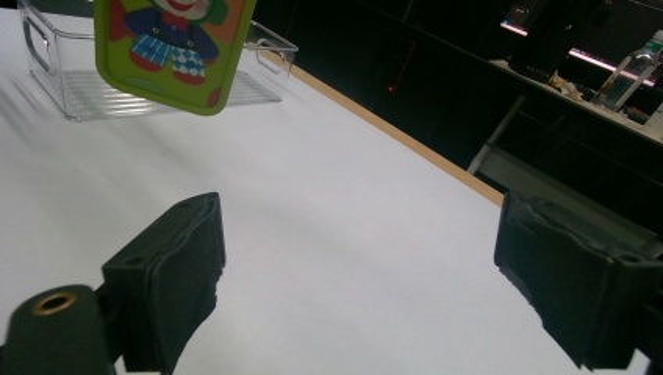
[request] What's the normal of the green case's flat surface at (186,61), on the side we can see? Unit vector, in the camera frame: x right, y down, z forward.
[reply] (0.08, 0.69, -0.72)
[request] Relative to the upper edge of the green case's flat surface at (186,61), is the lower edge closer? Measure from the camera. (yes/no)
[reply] No.
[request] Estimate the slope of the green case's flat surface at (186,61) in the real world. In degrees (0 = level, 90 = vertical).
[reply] 83 degrees.
